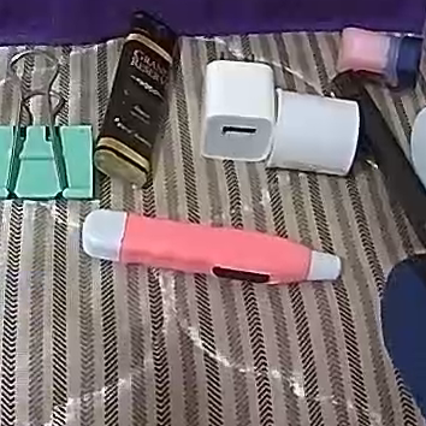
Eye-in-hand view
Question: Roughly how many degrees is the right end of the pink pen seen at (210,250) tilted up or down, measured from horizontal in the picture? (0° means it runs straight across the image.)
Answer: 8° down

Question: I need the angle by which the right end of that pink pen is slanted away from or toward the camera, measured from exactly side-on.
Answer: 3° away

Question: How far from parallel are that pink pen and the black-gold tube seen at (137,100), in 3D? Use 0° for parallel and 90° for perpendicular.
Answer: 89°

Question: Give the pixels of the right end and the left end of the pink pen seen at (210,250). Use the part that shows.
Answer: (340,267) and (79,229)

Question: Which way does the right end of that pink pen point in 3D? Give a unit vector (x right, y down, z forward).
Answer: [0.99, 0.15, 0.04]

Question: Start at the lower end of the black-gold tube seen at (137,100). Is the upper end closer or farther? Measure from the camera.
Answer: farther

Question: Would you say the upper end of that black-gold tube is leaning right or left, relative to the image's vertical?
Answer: right

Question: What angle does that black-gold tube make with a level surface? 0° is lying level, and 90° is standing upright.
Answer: 1°

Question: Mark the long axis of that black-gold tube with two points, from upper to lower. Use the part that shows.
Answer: (157,17) and (116,184)

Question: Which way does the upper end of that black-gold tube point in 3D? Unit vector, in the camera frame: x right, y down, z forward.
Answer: [0.12, -0.84, 0.53]

